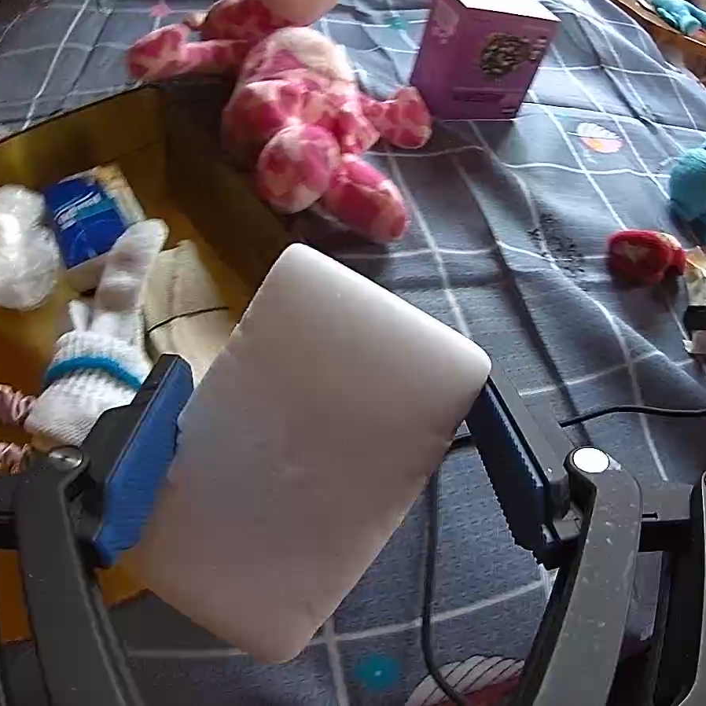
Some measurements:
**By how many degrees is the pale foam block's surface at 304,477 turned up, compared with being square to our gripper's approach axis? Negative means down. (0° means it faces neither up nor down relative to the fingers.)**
34

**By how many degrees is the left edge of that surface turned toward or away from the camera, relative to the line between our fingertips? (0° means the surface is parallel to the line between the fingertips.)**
Away by 2°.

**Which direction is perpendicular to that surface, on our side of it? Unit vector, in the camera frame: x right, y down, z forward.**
x=0.04, y=-0.08, z=-1.00

